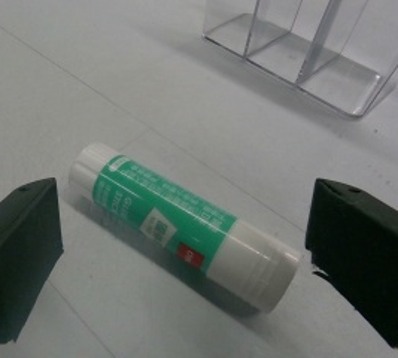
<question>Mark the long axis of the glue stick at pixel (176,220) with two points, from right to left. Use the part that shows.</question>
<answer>(287,287) and (75,159)</answer>
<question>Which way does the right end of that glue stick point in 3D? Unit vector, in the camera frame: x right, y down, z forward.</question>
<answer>[0.86, 0.47, -0.18]</answer>
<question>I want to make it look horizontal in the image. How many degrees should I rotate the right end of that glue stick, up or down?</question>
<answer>Turn it 31 deg up.</answer>
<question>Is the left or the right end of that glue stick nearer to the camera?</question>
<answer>Right.</answer>
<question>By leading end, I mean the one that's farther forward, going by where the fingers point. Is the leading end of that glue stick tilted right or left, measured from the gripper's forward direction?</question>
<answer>Left.</answer>
